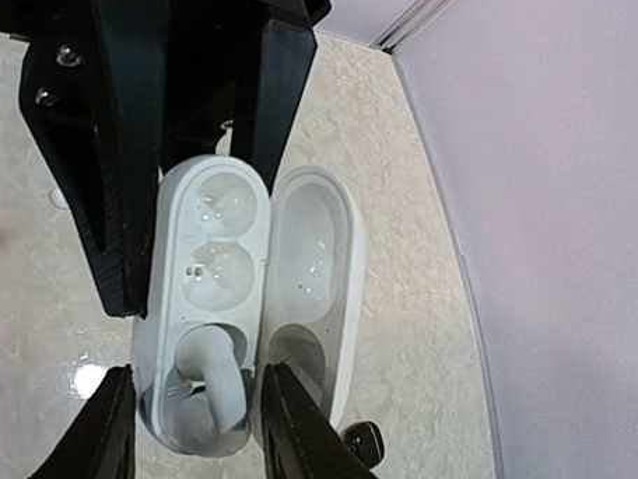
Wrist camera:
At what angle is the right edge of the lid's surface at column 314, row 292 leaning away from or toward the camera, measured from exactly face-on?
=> 35° toward the camera.
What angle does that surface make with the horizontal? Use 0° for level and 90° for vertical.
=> 74°.
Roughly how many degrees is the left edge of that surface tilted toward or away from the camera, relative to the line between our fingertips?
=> 49° away from the camera.
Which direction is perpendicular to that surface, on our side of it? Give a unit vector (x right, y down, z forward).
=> [-0.57, -0.05, -0.82]
